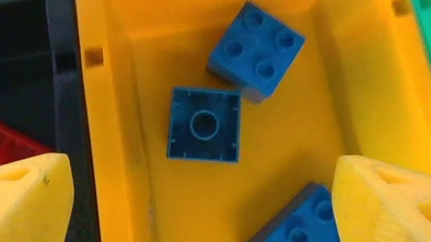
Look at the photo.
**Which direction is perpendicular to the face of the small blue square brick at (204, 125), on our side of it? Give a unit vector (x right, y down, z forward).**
x=0.11, y=-0.02, z=-0.99

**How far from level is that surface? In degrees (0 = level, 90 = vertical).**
3°

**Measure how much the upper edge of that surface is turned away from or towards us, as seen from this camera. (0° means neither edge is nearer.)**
0°

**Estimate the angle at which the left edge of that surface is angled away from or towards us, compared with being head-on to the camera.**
5° towards us

